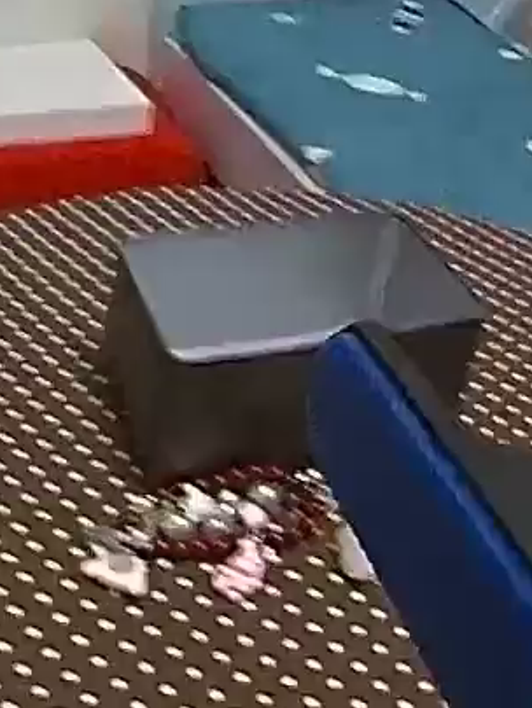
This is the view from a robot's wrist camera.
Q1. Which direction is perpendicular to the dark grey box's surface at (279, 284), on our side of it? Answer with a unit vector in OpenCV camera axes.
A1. [0.13, -0.82, -0.55]

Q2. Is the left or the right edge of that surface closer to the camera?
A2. The left edge

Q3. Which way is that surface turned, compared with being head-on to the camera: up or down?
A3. Up

